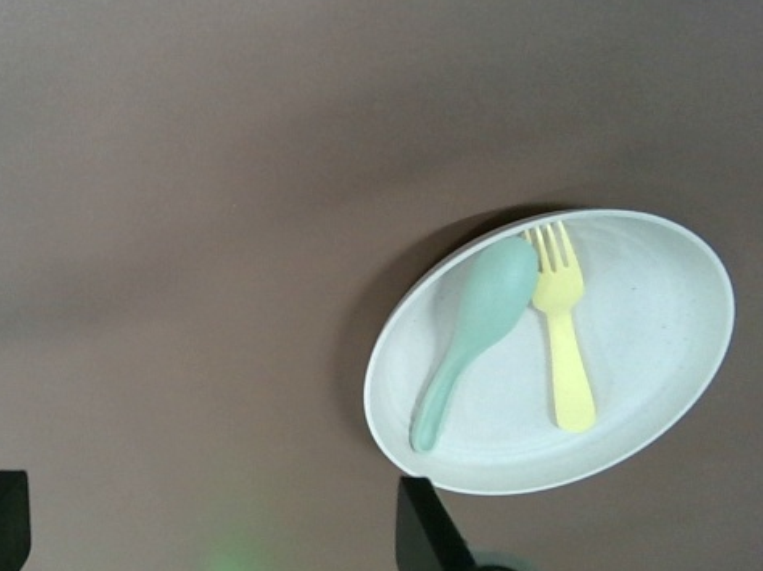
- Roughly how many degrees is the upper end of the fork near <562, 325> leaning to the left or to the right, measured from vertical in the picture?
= 6° left.
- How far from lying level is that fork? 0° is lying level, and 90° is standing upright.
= 5°.
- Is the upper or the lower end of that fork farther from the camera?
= Lower.
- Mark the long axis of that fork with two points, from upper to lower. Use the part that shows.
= <552, 223> and <572, 431>
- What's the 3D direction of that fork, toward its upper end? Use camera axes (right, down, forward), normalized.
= (-0.23, -0.72, -0.65)
